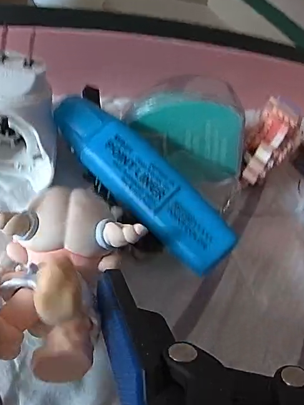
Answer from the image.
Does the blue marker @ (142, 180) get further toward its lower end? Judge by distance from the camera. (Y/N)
N
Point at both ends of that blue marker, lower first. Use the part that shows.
(219, 262) and (62, 101)
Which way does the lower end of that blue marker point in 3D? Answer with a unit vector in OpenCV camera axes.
x=0.66, y=0.68, z=-0.32
